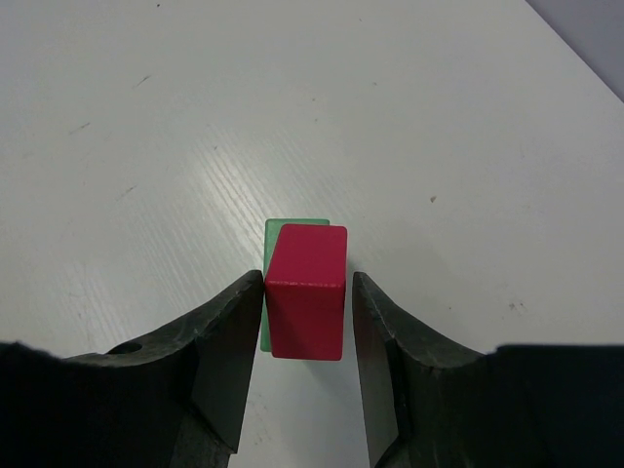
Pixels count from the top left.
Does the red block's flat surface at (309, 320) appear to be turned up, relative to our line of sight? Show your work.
Normal (right, down, forward): [-0.10, 0.53, -0.84]
Result: no

